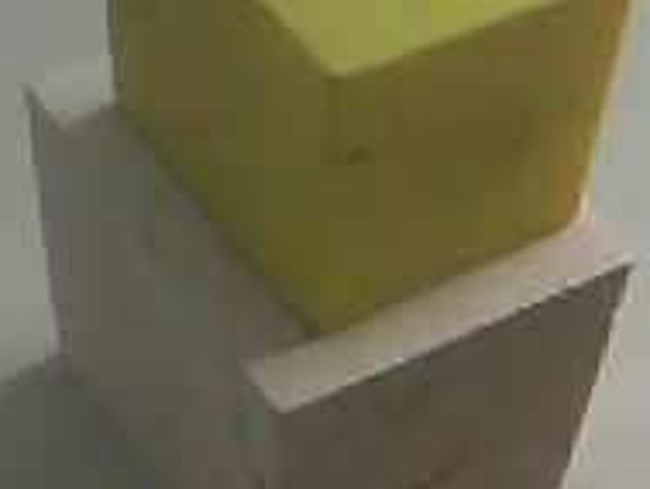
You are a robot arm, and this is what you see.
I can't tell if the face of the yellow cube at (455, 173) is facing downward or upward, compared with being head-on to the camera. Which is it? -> Down
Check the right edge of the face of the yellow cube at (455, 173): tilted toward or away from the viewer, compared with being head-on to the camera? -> Away
